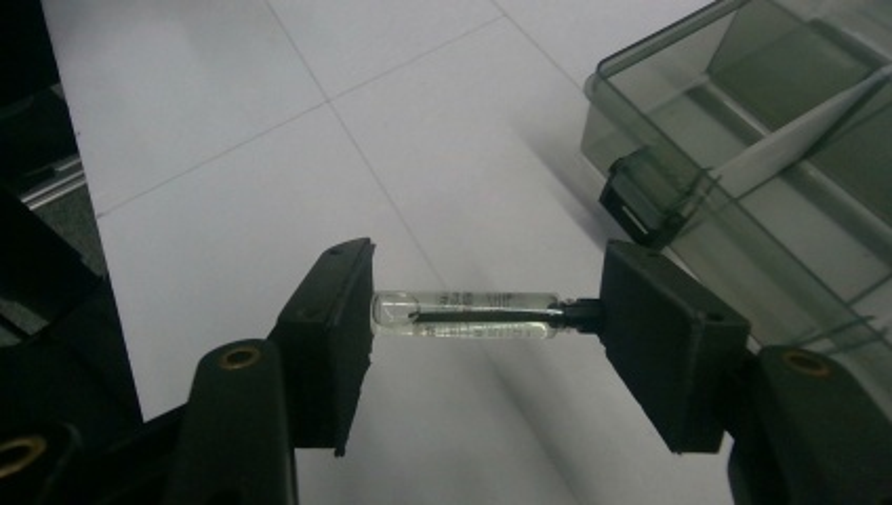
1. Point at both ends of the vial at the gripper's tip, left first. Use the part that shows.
371,314 and 562,318
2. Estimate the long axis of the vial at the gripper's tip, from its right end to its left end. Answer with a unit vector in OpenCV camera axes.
[-1.00, -0.01, 0.06]
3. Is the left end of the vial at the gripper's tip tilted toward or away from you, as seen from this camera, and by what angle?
Away by 1 degree
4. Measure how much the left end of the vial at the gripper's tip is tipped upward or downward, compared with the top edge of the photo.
Up by 1 degree
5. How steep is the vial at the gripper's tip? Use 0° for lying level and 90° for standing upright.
3 degrees
